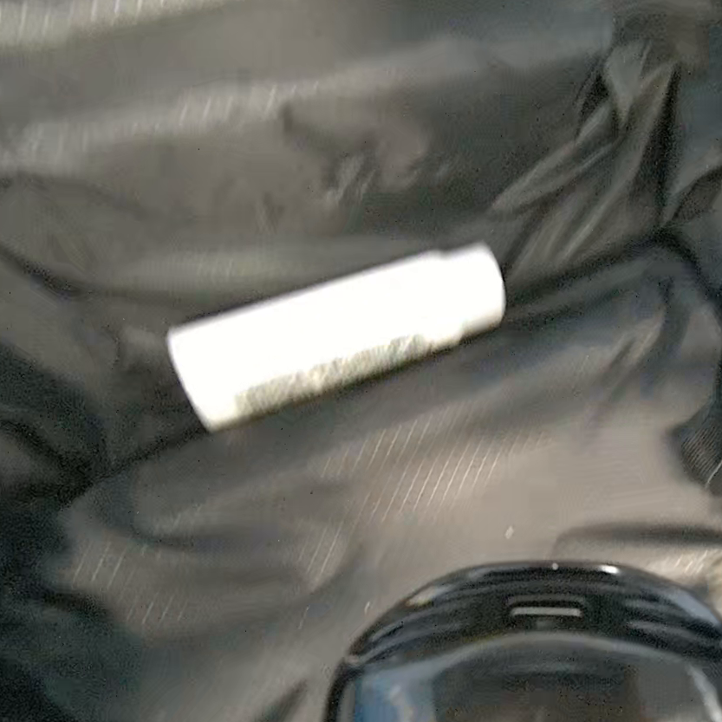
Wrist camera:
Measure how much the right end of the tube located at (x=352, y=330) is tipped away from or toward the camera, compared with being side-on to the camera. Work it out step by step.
Ends: right (x=503, y=279); left (x=180, y=388)
Axis, left to right (right, down, forward): (0.94, -0.34, 0.04)
Result: away from the camera by 3 deg
